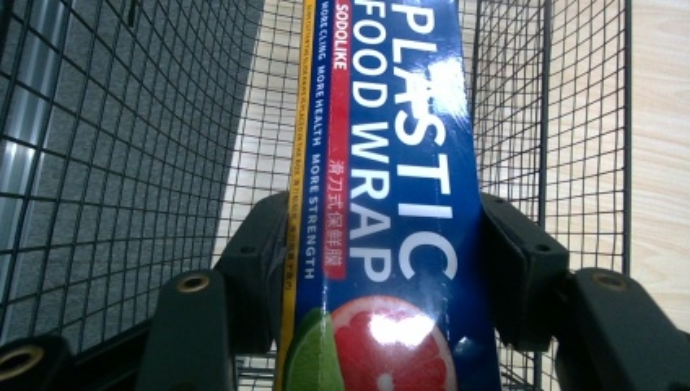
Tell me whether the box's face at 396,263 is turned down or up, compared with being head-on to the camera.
up

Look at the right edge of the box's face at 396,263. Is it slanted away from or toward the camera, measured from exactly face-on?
away from the camera

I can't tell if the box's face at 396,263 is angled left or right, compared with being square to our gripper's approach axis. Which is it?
right

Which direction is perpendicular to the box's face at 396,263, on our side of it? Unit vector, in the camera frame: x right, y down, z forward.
x=0.13, y=-0.37, z=-0.92

